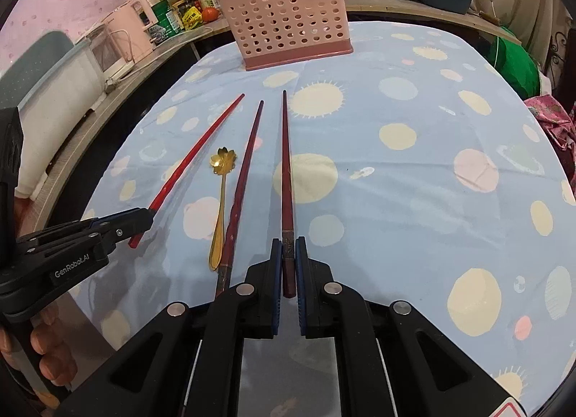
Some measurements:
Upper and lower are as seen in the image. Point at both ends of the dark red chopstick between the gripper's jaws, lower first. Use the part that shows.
(x=290, y=298) and (x=284, y=90)
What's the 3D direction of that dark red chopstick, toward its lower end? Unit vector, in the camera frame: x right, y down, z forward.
(0.02, 0.76, -0.65)
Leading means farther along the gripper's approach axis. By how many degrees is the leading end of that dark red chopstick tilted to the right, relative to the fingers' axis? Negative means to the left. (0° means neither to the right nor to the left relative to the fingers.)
-2
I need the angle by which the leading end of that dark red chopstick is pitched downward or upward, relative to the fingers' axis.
30° up
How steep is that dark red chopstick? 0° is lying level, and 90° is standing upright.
10°
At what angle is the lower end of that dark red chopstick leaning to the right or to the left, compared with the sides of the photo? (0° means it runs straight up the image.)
2° right
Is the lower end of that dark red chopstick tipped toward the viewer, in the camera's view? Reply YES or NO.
YES
